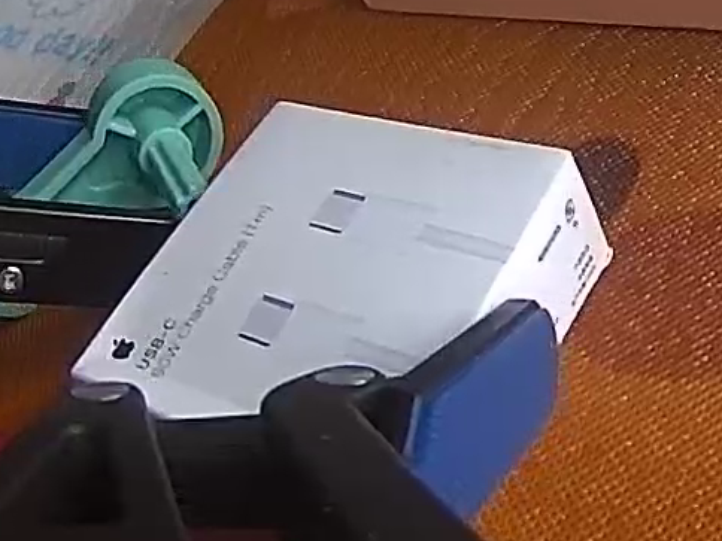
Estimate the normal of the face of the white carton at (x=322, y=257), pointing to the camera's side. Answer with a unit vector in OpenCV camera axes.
[-0.38, -0.61, -0.69]

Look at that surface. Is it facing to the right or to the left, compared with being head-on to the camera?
left

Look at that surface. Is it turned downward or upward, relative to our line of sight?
up

